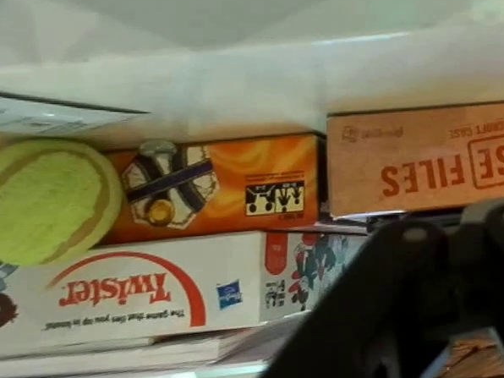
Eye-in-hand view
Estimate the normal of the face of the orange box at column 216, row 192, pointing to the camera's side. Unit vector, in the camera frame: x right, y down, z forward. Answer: x=-0.41, y=-0.04, z=-0.91
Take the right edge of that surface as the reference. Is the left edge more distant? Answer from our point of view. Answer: Yes.
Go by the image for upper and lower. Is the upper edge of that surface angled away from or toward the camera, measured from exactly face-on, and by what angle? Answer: 3° away.
